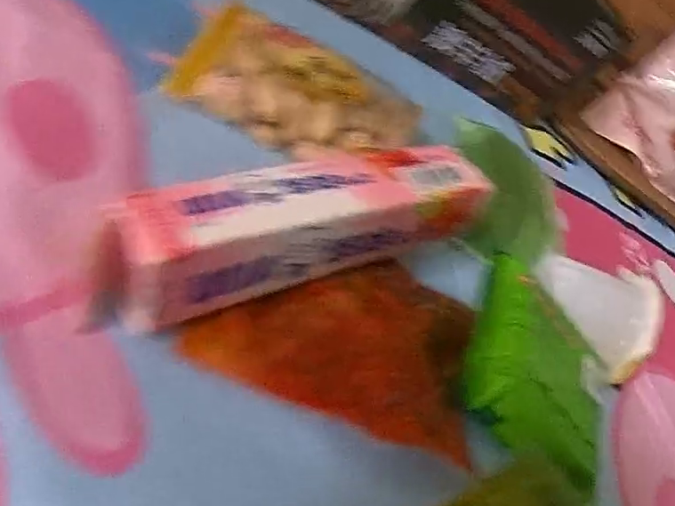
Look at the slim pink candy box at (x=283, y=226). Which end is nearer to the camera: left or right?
left

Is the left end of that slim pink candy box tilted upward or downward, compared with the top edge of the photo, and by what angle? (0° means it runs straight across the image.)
down by 15°

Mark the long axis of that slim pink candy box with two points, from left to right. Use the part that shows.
(x=84, y=291) and (x=489, y=180)

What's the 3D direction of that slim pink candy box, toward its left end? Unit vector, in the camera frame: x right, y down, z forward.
x=-0.75, y=0.22, z=-0.62

